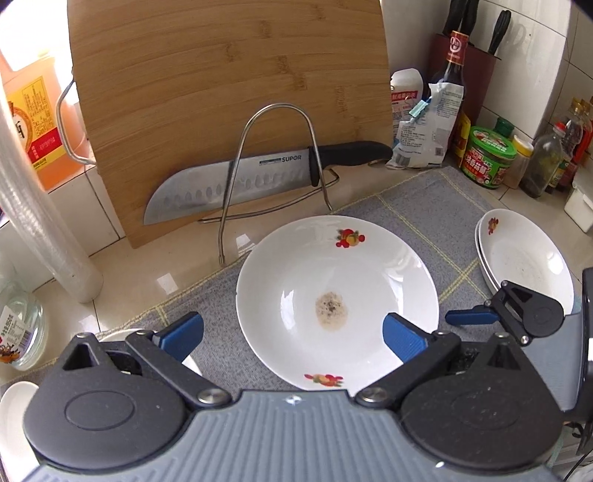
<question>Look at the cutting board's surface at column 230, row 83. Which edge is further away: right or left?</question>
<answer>right</answer>
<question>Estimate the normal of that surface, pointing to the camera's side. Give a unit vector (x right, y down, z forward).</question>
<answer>(0.55, 0.39, -0.74)</answer>
